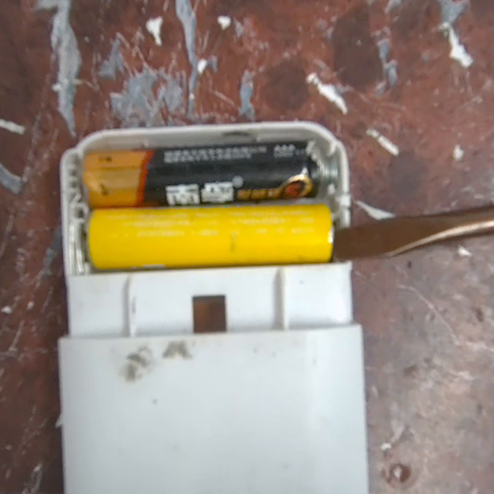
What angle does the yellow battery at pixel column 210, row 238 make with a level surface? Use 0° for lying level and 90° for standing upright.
1 deg.
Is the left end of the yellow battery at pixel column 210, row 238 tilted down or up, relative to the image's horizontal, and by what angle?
Down by 2 deg.
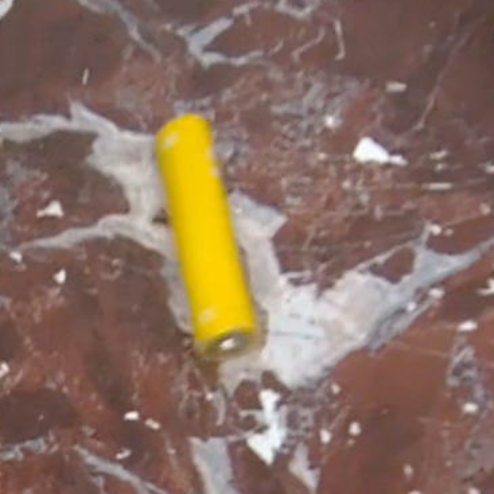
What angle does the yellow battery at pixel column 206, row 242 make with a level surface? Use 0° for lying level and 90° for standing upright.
3 deg.
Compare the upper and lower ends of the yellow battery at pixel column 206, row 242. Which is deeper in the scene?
Upper.
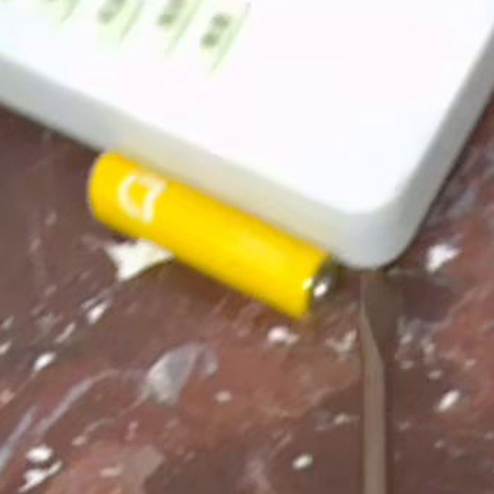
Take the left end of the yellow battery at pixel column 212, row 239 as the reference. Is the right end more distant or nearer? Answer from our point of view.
Nearer.
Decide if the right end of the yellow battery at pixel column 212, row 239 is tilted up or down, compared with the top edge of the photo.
Down.
